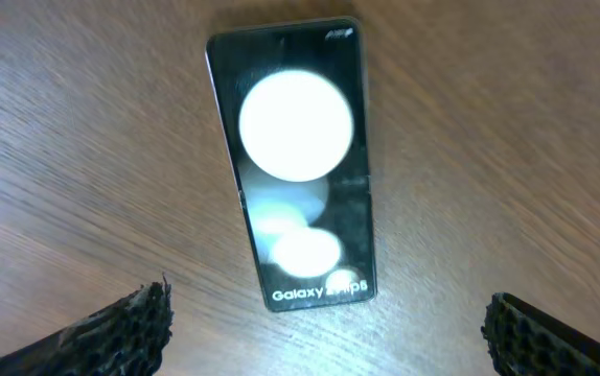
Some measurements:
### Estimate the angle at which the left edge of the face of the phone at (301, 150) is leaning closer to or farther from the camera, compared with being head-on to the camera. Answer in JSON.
{"direction": "farther", "degrees": 1}

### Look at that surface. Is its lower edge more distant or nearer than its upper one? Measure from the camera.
More distant.

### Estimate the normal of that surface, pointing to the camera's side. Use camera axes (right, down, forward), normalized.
x=-0.01, y=0.40, z=-0.92

